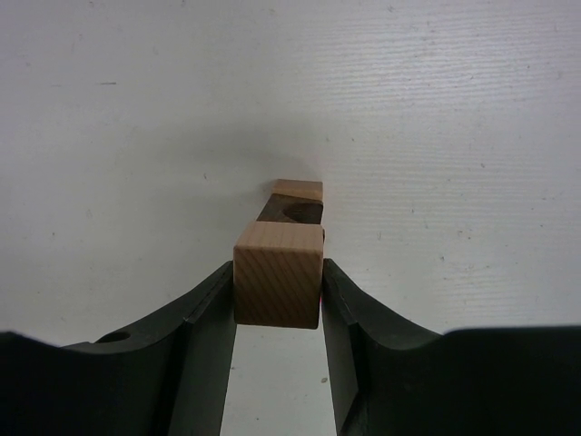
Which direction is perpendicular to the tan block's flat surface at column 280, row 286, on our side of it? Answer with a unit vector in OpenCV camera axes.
x=-0.09, y=0.27, z=-0.96
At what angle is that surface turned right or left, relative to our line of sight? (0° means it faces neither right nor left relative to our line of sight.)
7 deg left.
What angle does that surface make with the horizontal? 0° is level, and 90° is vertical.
1 deg.
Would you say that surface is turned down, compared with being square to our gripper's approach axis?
Nope.
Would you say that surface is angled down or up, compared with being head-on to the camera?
Down.
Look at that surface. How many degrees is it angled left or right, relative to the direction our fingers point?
5 deg left.
